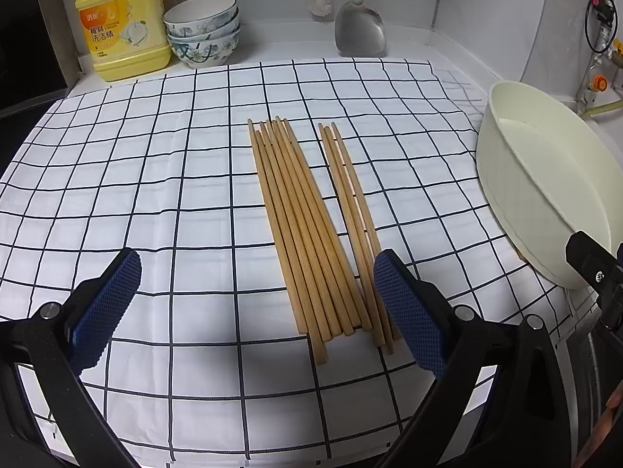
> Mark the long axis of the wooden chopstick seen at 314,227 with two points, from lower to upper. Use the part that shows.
351,334 and 274,120
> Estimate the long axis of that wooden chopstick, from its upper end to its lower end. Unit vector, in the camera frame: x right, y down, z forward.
[0.30, 0.83, -0.47]
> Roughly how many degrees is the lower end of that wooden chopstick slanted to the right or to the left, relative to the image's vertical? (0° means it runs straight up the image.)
right by 20°
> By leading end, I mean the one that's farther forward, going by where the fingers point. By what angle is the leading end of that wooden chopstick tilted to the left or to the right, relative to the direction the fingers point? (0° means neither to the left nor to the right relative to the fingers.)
left by 12°
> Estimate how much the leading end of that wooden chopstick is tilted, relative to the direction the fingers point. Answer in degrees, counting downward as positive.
-30
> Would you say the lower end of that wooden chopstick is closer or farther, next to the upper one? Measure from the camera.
closer
